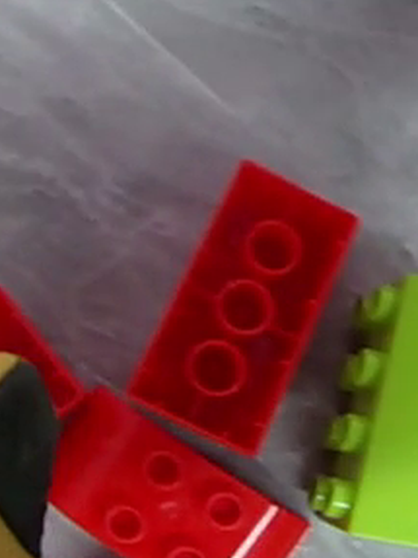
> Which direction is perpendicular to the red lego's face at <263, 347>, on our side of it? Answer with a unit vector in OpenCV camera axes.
[0.09, -0.15, -0.98]
